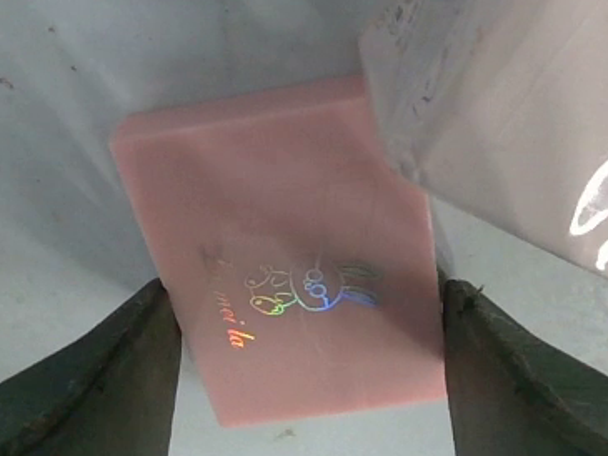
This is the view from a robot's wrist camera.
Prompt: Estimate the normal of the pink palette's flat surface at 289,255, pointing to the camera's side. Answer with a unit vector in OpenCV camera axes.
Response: x=-0.04, y=0.54, z=-0.84

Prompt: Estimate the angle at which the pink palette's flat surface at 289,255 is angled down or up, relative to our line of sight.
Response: down by 35 degrees

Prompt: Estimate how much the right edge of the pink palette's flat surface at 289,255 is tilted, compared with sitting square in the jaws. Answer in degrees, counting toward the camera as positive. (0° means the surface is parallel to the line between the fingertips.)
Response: 1

